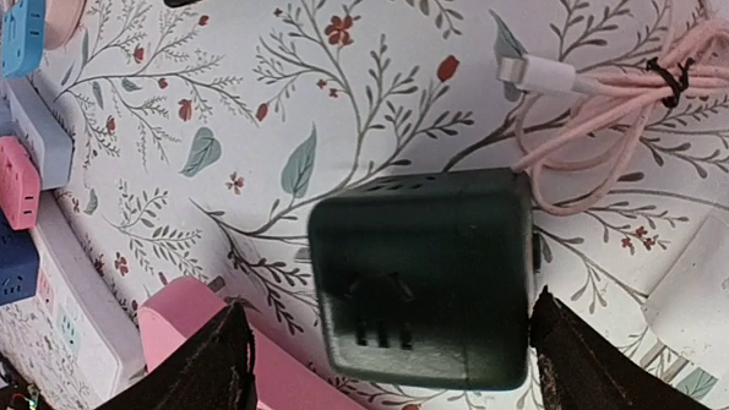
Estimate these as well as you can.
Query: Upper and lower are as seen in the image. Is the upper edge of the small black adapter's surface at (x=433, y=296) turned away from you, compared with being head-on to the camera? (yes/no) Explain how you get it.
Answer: Normal (right, down, forward): x=-0.41, y=0.21, z=-0.89
Result: no
